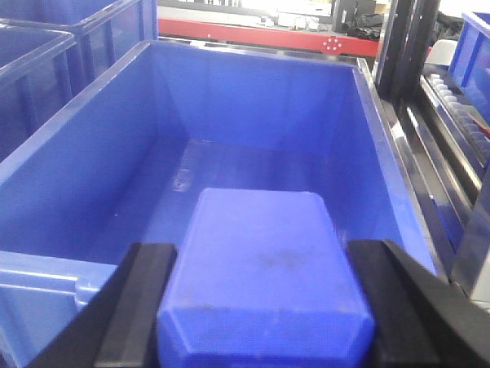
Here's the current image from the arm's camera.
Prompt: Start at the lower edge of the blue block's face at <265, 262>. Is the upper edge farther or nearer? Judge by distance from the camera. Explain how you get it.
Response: Normal (right, down, forward): x=0.03, y=-0.89, z=-0.46
Result: farther

